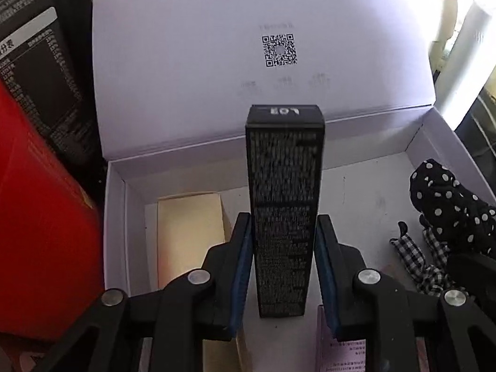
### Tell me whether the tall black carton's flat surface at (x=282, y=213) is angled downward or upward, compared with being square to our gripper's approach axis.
Down.

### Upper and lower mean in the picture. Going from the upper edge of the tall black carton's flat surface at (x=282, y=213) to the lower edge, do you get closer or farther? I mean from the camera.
Farther.

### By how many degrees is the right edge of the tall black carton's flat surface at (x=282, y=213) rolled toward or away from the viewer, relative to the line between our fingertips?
Away by 1°.

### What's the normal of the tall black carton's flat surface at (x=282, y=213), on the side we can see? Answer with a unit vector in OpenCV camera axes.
(-0.07, 0.60, -0.80)

